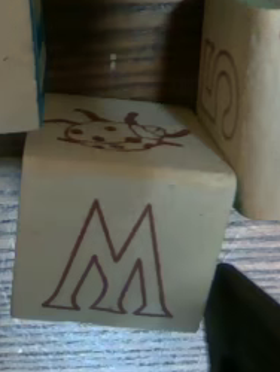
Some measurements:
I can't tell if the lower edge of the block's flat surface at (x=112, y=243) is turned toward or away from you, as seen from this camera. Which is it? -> away from me
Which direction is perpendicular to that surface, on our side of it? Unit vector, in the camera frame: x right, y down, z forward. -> x=0.11, y=0.43, z=-0.89
